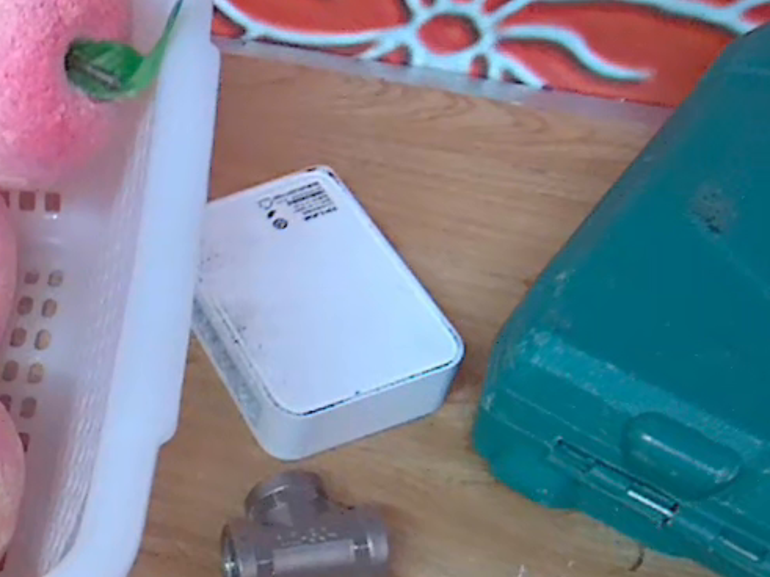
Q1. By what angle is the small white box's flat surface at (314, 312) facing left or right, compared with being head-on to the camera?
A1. right by 9 degrees

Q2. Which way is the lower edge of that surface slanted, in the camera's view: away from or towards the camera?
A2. towards

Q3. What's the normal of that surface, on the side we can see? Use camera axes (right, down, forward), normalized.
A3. [0.16, -0.71, -0.69]

